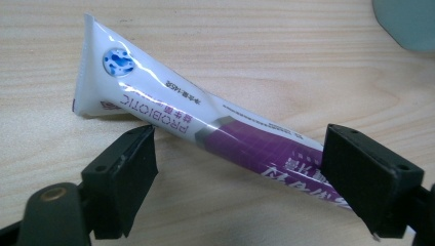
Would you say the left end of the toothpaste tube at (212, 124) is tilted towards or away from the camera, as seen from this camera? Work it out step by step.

Ends: left (65, 56); right (355, 189)
Axis, right to left (right, down, forward): [-0.90, -0.41, -0.15]
Result: Towards

